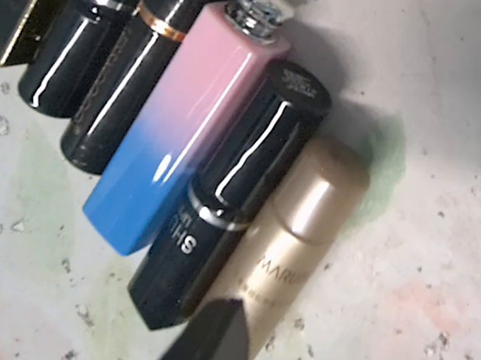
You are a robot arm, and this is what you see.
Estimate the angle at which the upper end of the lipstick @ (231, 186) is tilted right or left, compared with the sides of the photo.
34 deg right

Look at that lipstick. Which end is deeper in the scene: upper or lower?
lower

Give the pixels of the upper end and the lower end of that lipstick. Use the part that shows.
(308, 72) and (140, 321)

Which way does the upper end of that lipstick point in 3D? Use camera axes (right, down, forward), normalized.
(0.49, -0.69, -0.53)

